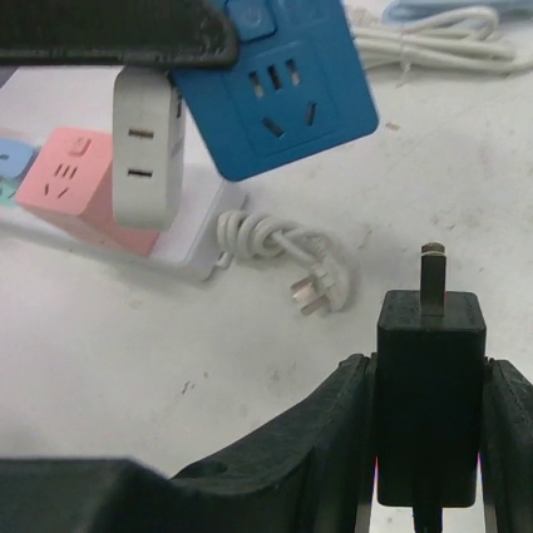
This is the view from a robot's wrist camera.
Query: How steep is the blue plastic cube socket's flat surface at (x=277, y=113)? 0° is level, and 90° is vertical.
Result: 52°
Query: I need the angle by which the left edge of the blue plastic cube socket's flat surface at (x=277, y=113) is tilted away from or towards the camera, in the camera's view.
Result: Towards by 1°
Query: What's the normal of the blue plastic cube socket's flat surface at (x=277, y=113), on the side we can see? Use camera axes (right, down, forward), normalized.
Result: [0.00, 0.34, -0.94]
